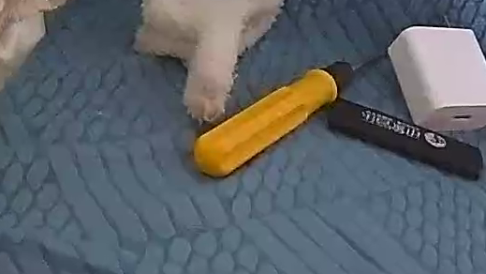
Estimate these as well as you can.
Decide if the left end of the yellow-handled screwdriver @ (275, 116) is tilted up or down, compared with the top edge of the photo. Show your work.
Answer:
Ends: left (197, 167); right (353, 66)
Result: Down.
